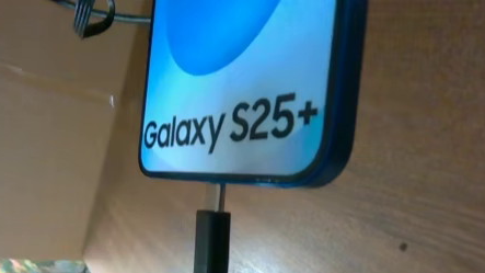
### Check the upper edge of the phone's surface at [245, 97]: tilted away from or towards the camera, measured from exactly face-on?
away

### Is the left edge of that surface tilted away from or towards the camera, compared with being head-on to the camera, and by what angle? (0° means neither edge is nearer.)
away by 47 degrees

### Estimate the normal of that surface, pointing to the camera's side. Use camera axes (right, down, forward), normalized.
[-0.71, -0.17, -0.68]

